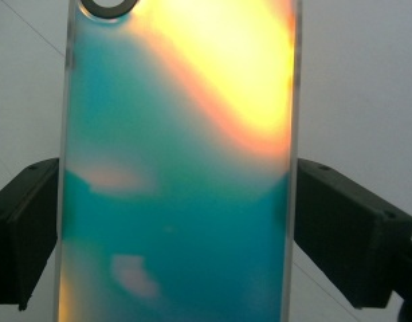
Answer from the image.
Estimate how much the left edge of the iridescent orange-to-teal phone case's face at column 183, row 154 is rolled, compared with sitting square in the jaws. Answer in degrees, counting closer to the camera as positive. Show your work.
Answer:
Normal (right, down, forward): (0.18, 0.02, -0.98)
Line between the fingertips: (0.98, 0.01, 0.21)
Result: -2
